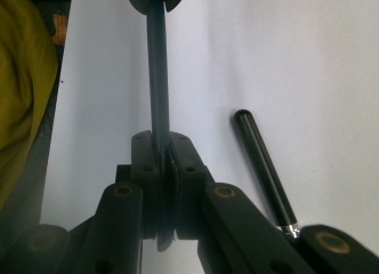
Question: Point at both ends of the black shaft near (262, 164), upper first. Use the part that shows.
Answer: (239, 110) and (287, 225)

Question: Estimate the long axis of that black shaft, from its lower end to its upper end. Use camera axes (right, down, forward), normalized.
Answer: [-0.34, -0.93, 0.10]

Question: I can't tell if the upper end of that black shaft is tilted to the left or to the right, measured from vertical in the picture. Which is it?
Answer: to the left

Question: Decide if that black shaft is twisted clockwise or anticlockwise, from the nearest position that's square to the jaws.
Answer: anticlockwise

